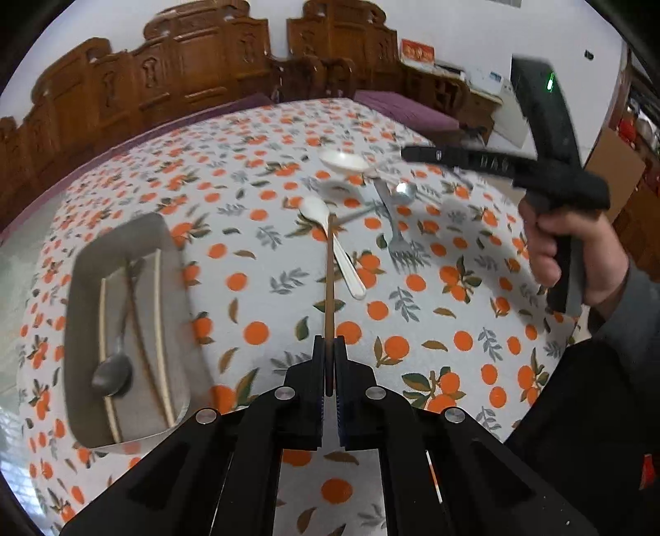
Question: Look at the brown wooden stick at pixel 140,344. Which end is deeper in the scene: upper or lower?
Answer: The upper end

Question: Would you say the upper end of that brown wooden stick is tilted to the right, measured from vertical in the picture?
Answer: No

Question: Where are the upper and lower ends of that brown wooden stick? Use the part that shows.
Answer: 126,259 and 168,426

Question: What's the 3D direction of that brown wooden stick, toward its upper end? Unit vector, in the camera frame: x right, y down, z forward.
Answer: (-0.58, -0.67, 0.46)

